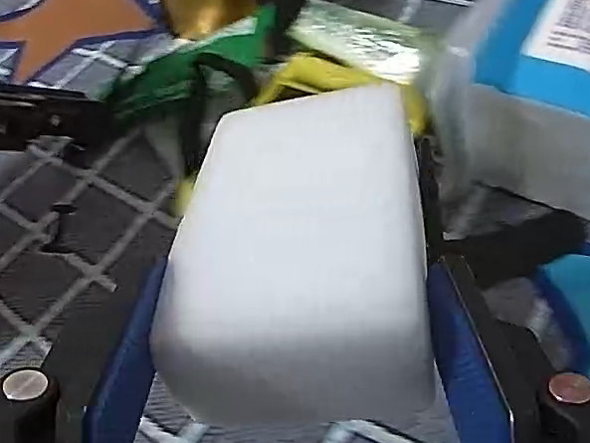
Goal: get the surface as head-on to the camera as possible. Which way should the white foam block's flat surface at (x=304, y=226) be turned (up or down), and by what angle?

turn it down by 45 degrees

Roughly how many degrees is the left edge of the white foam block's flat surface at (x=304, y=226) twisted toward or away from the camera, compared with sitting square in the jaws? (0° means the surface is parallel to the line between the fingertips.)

away by 13 degrees

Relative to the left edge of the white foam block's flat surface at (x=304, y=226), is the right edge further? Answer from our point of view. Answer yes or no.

no

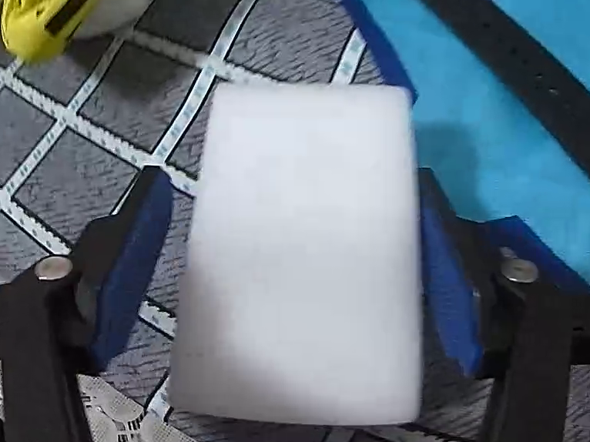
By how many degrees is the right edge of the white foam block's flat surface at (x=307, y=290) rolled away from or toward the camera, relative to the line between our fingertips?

toward by 5 degrees

